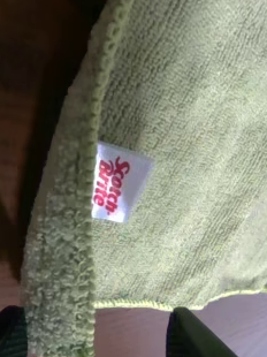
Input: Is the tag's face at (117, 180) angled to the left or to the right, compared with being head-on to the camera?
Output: Right.
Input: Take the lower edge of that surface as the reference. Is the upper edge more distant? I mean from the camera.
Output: Nope.
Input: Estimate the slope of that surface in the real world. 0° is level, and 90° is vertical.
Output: 8°.
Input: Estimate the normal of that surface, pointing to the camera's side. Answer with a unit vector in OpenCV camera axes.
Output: (0.75, 0.41, -0.52)
